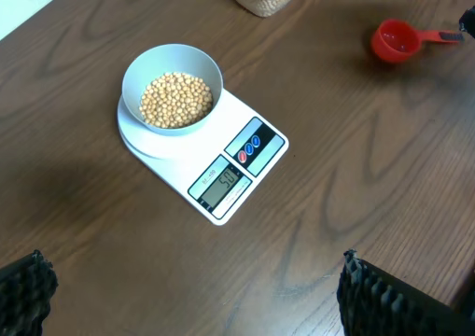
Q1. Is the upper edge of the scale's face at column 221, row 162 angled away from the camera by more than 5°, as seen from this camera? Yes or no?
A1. yes

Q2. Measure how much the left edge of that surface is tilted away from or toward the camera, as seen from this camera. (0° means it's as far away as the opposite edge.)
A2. toward the camera by 8°

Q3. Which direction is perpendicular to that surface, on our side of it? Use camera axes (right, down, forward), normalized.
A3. x=0.18, y=-0.26, z=-0.95

